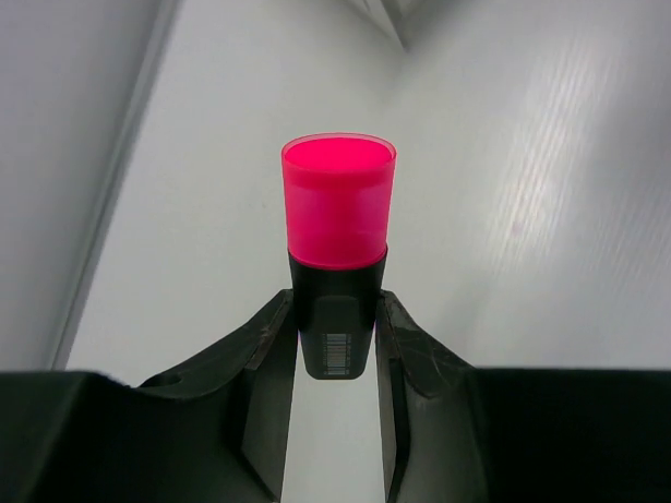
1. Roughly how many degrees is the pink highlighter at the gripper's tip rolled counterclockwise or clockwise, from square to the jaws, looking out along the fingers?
Clockwise by 4°
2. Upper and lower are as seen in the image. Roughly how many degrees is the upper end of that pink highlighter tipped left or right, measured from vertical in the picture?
Right by 2°
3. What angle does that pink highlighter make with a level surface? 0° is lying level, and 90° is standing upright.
44°
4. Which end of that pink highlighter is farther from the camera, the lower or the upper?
Lower
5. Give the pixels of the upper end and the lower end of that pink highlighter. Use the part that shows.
(340, 133) and (331, 379)
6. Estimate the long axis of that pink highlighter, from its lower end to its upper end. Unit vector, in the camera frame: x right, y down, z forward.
x=0.03, y=-0.71, z=-0.70
